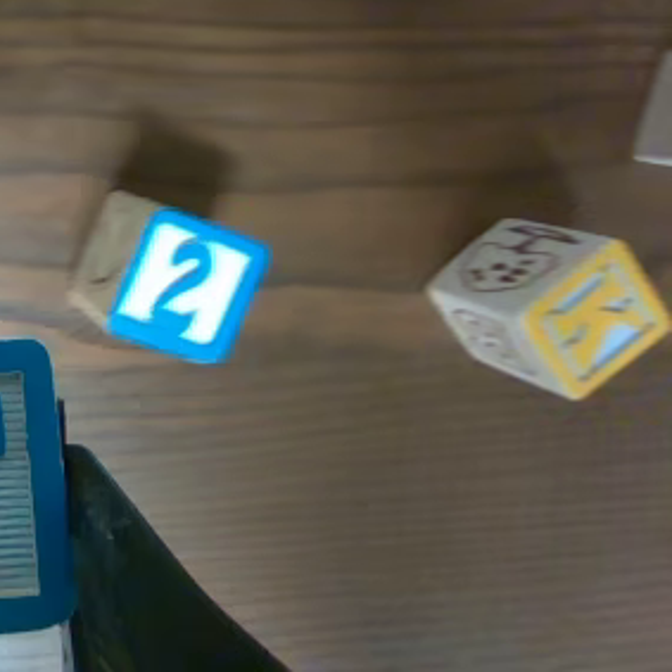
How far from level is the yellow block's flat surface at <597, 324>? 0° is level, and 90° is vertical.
1°
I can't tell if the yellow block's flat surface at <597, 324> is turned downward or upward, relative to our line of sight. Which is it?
Downward
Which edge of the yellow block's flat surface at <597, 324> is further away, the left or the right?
The right edge
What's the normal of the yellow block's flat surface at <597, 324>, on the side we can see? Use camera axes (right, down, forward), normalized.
(0.55, 0.29, -0.78)
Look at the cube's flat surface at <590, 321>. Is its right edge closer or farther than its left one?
Farther
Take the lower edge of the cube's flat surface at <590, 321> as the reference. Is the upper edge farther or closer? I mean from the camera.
Closer
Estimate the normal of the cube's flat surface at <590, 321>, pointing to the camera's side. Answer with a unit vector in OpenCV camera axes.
(0.55, 0.29, -0.79)
